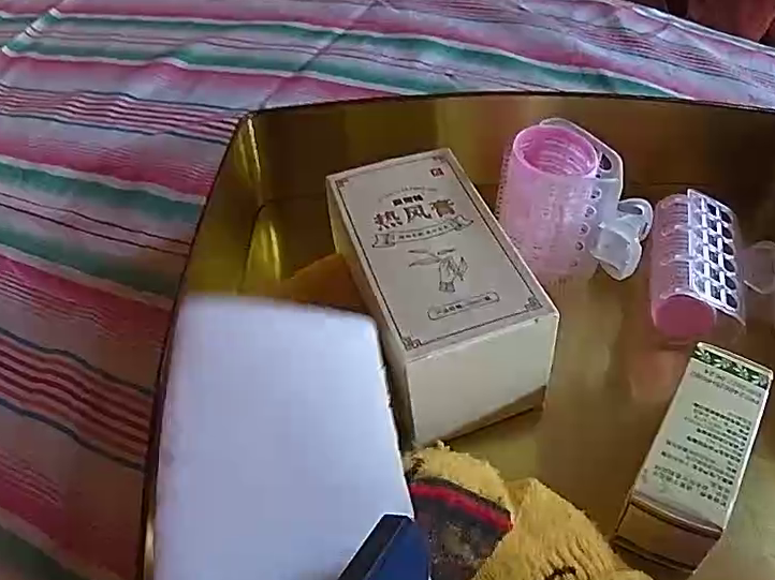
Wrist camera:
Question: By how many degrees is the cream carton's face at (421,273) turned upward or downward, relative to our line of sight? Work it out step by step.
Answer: Normal (right, down, forward): x=-0.07, y=-0.69, z=-0.72
Result: Upward by 45 degrees

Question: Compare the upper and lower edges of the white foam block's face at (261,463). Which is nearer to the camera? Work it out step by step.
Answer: Normal (right, down, forward): x=0.09, y=-0.78, z=-0.61
Result: The lower edge

